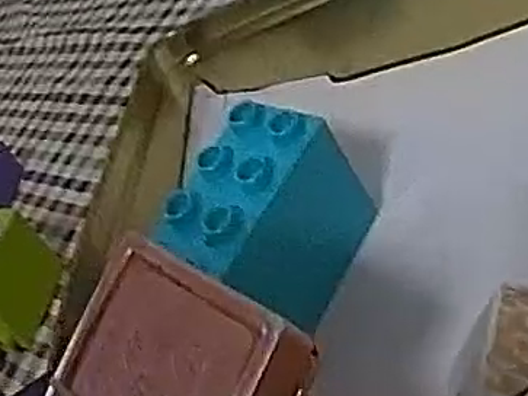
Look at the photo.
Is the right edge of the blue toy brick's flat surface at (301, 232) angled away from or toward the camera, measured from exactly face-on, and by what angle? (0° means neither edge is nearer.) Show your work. Normal (right, down, forward): x=0.72, y=0.18, z=-0.67
Result: away by 50 degrees
